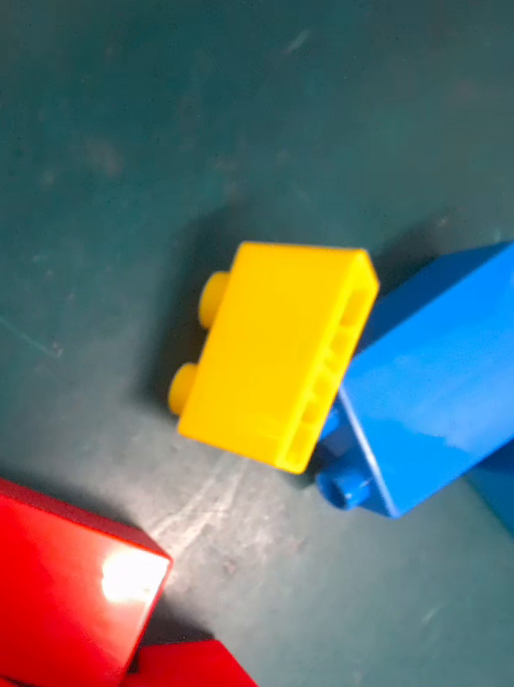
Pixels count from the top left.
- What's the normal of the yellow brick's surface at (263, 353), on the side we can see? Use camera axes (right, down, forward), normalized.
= [-0.36, -0.23, -0.90]
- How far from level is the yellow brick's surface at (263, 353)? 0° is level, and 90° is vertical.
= 53°
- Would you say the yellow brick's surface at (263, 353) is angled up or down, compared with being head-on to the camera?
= Up
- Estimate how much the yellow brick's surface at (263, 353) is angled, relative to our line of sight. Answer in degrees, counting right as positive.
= -21
